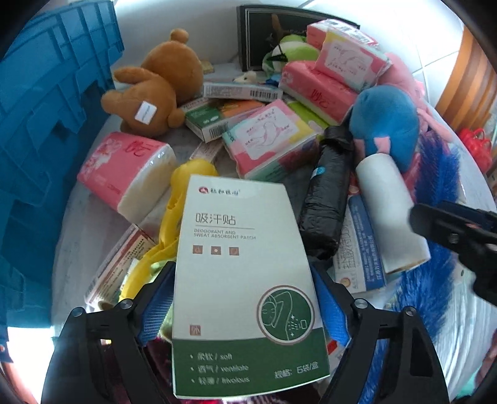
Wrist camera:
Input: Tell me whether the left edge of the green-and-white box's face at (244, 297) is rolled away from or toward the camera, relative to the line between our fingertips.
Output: Toward.
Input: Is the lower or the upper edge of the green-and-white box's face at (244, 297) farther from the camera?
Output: Upper.
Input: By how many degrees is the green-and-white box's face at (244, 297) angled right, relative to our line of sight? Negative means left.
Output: 15
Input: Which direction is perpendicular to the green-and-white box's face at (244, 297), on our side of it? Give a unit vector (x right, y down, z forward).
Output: x=0.25, y=-0.72, z=-0.64
